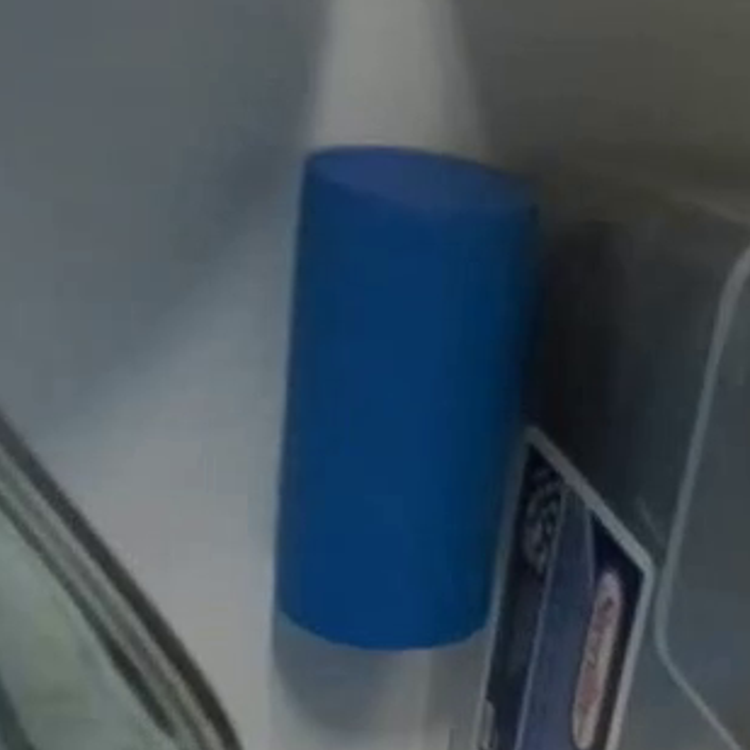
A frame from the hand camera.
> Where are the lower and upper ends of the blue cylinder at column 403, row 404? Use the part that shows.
column 382, row 649 and column 424, row 152
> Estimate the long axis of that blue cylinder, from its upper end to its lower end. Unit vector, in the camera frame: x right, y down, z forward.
[-0.09, 0.95, 0.29]
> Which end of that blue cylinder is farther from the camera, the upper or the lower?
lower
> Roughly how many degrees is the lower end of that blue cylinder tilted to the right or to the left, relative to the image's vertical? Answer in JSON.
{"direction": "left", "degrees": 5}
